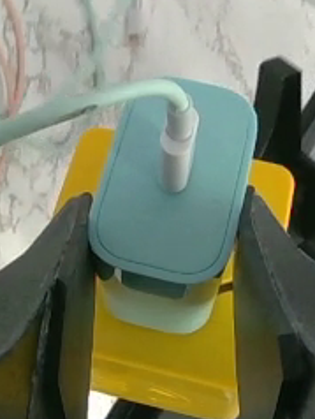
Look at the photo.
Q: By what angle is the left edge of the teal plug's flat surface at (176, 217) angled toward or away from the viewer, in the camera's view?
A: Toward by 3°.
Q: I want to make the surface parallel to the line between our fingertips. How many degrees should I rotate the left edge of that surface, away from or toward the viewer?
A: Turn it away from the viewer by 2°.
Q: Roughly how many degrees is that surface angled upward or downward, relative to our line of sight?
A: Up by 21°.
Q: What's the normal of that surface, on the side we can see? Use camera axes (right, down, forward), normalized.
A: x=0.02, y=-0.37, z=-0.93
